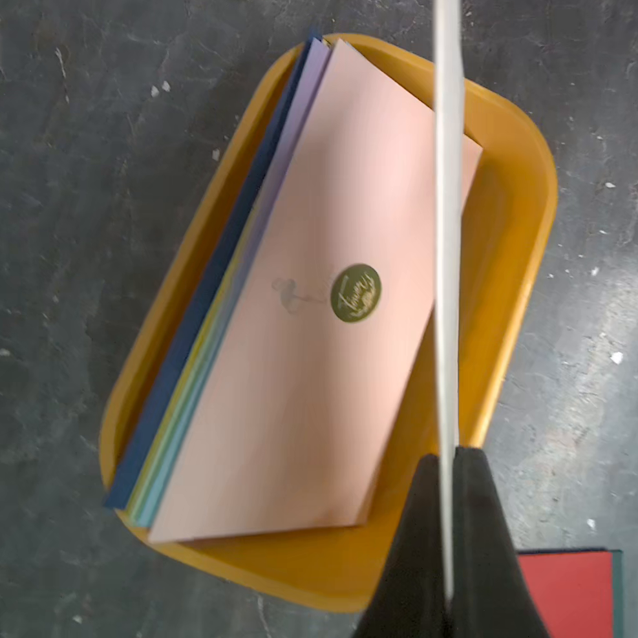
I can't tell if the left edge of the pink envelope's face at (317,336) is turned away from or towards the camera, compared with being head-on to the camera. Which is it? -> Towards.
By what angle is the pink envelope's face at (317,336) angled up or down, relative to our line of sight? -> Down by 18°.
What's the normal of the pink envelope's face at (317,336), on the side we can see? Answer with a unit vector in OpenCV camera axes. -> (0.38, 0.26, -0.89)
